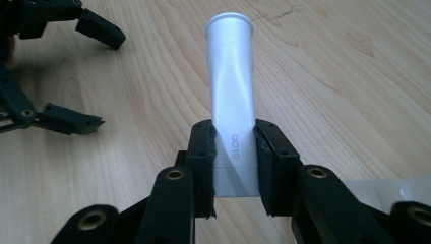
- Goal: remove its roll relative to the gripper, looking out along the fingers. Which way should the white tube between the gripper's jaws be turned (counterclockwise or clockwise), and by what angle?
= turn it CW by 1°
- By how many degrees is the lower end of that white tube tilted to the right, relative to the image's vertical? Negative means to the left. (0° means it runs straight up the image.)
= 2
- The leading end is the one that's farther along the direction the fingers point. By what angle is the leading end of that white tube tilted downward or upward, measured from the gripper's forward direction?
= up by 56°
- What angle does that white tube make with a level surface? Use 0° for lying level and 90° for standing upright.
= 11°
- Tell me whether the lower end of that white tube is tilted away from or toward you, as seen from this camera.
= toward
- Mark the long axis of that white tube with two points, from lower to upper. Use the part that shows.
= x=236, y=196 and x=230, y=13
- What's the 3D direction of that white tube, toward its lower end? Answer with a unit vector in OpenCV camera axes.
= x=0.01, y=0.96, z=-0.27
